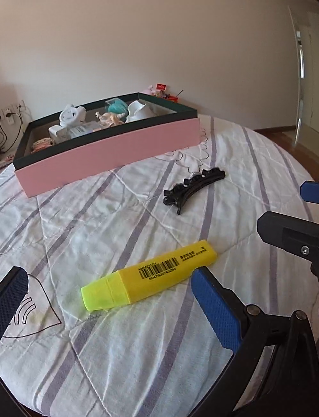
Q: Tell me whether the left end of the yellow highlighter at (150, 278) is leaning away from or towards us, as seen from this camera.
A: towards
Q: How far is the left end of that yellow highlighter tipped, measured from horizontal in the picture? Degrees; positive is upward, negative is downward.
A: -24
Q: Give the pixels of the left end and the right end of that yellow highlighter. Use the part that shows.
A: (84, 303) and (213, 246)
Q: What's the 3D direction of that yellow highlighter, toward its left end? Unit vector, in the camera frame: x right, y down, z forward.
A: (-0.87, 0.32, -0.38)
